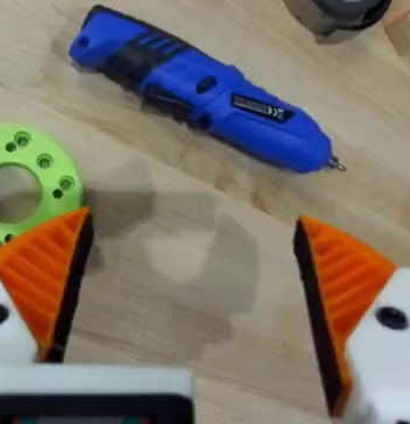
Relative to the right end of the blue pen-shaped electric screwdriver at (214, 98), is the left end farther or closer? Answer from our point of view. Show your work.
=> Ends: left (81, 22); right (342, 172)
Axis, right to left (right, down, forward): (-0.86, -0.43, -0.28)
Result: Closer
